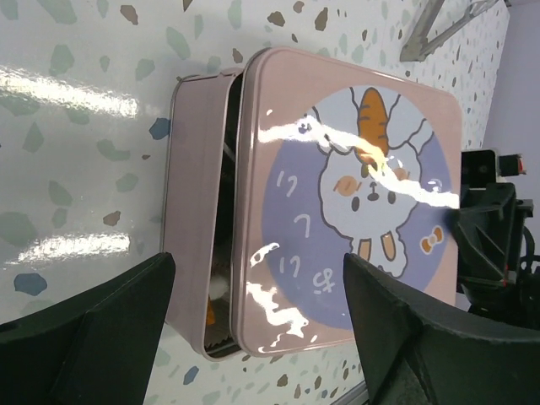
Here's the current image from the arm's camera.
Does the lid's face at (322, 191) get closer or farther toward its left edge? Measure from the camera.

Closer

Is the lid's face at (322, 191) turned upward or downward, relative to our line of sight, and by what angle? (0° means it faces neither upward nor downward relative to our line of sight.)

Downward by 7°

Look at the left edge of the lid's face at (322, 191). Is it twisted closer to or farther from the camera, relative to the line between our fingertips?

Closer to the camera

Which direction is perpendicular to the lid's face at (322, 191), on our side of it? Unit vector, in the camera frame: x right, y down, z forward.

[0.45, 0.12, -0.88]

